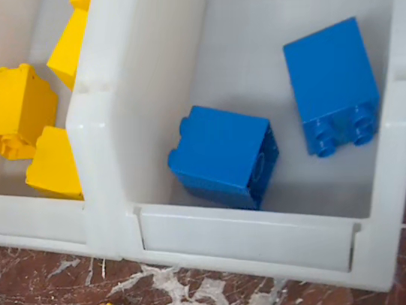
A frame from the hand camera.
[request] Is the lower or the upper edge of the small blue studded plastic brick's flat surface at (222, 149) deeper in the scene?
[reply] Upper
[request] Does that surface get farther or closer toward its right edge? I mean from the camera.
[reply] Closer
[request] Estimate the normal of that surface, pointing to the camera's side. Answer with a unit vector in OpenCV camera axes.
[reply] (-0.26, -0.42, -0.87)
